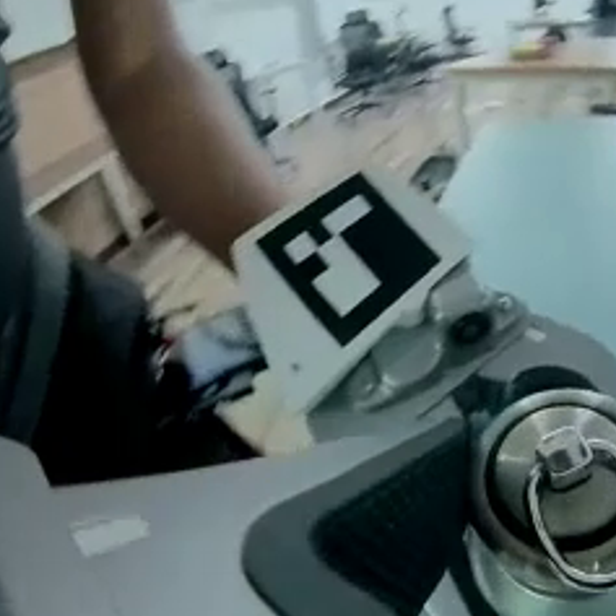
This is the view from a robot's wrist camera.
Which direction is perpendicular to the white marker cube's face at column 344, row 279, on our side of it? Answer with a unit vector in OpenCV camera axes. (-0.14, -0.23, -0.96)
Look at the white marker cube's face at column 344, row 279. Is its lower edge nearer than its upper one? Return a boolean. True
